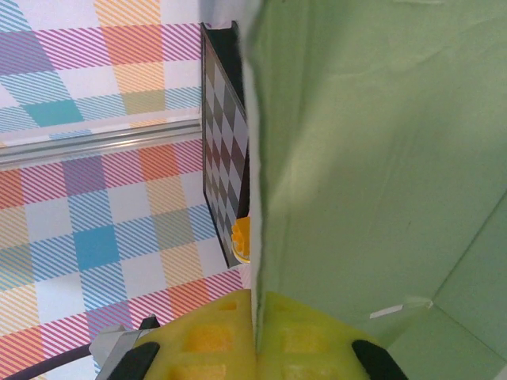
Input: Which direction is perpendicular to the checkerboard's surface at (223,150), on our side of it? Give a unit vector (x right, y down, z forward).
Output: (-0.93, 0.21, -0.30)
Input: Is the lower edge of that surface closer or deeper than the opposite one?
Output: deeper
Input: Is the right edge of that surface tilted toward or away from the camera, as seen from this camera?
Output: toward the camera
